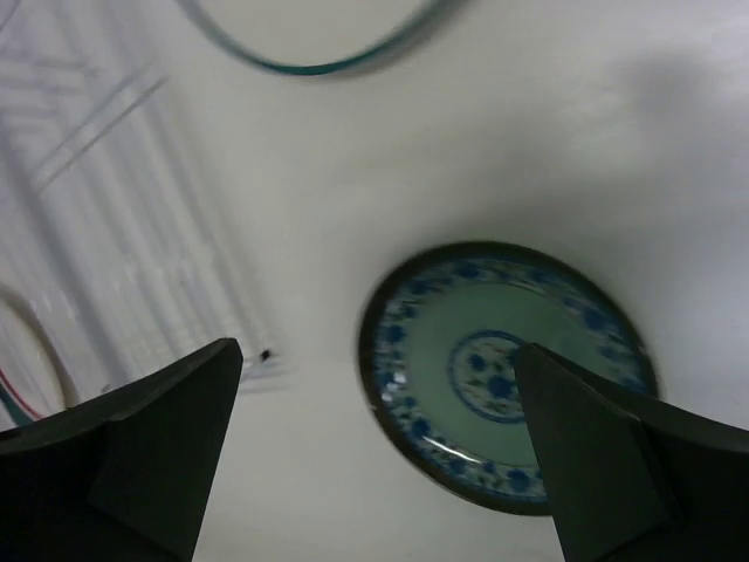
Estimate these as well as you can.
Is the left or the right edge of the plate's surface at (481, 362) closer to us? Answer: Right
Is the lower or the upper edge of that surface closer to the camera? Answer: Upper
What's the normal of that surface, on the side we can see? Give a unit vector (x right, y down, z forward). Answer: (-0.51, 0.28, -0.82)
